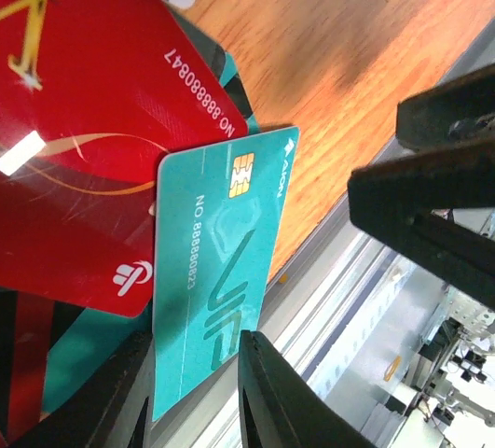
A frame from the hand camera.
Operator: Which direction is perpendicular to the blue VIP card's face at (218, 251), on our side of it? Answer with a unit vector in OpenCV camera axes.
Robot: [0.77, 0.40, -0.50]
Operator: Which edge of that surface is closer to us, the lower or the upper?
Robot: the upper edge
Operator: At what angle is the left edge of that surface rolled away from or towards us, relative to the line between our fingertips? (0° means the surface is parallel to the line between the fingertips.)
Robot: towards us by 44°
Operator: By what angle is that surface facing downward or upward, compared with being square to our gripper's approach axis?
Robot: downward by 7°
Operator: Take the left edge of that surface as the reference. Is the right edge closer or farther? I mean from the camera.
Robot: farther
